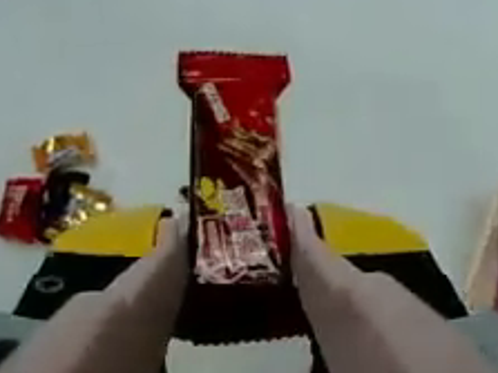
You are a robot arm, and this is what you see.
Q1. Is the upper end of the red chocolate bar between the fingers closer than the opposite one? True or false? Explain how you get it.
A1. Ends: upper [233, 51]; lower [241, 285]
Axis, lower to upper (right, down, forward): [-0.05, -0.92, 0.39]
Result: False

